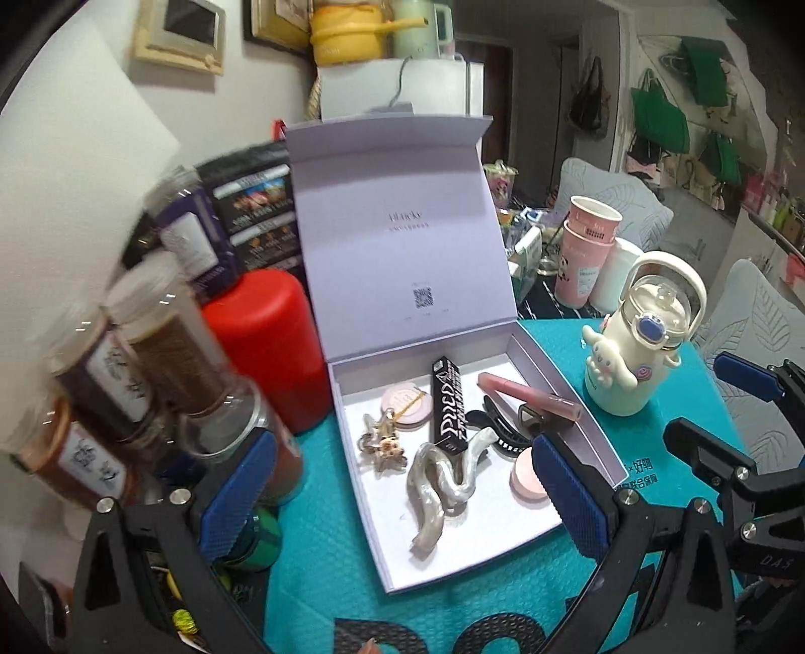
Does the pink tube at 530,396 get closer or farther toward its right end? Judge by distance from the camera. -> Closer.
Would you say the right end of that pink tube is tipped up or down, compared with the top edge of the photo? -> Down.
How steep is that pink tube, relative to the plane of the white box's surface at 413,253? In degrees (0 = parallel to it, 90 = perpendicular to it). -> 70 degrees.
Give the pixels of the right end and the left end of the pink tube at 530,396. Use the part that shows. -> 581,414 and 478,377
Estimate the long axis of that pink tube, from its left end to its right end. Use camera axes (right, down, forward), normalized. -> x=0.52, y=0.13, z=-0.85
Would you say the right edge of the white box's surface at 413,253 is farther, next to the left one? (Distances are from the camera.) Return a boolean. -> True
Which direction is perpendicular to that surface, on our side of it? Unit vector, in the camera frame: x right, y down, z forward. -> x=0.21, y=0.03, z=-0.98
